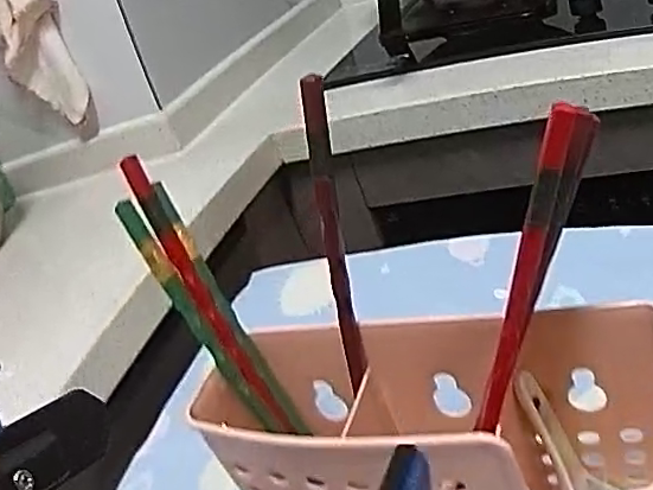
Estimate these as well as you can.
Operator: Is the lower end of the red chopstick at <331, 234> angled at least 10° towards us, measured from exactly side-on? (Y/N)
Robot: N
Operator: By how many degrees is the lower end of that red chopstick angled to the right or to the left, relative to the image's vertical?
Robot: Right by 9°.
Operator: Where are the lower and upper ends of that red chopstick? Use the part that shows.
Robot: <361, 392> and <309, 74>
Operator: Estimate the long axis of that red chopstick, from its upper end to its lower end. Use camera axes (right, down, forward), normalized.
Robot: [0.16, 0.91, 0.38]
